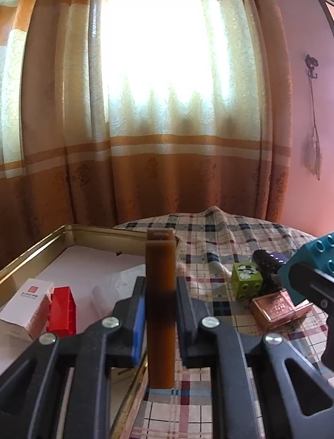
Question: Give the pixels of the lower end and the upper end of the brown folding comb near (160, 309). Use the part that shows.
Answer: (160, 388) and (160, 228)

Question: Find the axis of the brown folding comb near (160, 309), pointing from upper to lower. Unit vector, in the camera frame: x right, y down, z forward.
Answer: x=0.01, y=0.99, z=-0.13

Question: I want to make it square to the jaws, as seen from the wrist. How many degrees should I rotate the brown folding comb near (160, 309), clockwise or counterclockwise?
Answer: turn it CW by 1°

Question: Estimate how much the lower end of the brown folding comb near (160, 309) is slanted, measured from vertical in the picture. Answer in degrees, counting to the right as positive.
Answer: 0

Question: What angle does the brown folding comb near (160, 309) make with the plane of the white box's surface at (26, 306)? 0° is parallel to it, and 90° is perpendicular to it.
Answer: 61°

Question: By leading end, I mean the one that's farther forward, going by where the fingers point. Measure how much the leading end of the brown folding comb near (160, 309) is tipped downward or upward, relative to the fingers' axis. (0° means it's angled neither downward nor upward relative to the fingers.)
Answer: up by 70°

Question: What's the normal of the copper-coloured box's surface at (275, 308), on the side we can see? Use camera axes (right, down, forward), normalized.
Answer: x=-0.03, y=-0.94, z=-0.35

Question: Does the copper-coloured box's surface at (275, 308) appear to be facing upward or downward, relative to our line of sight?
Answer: up

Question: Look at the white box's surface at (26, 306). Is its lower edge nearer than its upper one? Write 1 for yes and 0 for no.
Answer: 1

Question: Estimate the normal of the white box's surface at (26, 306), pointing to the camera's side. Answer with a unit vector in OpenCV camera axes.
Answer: x=0.07, y=-0.93, z=-0.36

